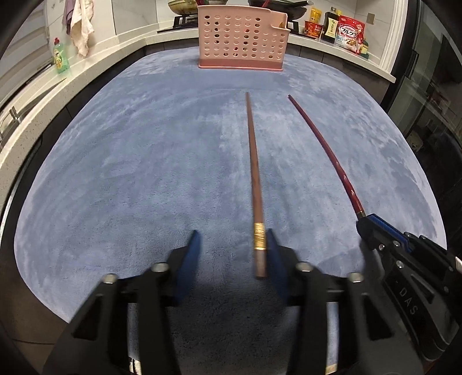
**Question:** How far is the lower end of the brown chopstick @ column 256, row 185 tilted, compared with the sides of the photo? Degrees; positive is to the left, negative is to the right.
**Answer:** -4

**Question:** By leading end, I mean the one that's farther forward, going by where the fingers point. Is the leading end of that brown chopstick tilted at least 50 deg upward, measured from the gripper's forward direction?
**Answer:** No.

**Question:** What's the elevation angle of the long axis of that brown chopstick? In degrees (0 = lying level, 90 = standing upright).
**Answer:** 0 deg.

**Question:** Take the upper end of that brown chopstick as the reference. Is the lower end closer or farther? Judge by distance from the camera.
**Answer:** Closer.

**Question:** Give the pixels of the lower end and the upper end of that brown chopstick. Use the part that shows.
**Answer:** column 261, row 278 and column 246, row 92

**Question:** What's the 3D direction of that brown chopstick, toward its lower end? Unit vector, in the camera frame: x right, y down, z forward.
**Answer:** (-0.01, 0.84, -0.54)

